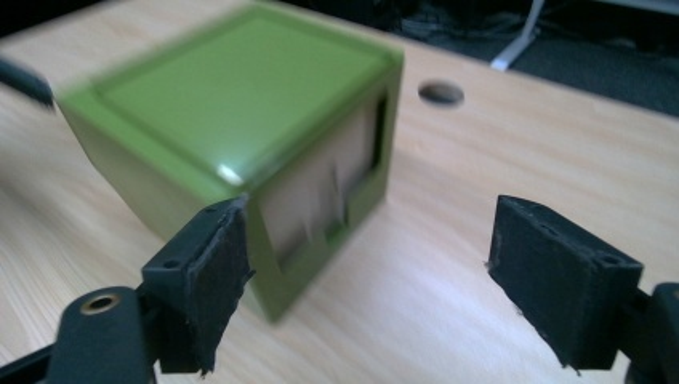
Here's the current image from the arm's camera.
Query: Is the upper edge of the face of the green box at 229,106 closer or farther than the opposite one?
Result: farther
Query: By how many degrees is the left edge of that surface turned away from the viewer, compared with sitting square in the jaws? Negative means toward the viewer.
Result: 2
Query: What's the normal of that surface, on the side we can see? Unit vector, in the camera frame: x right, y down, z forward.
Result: (-0.02, -0.64, -0.77)
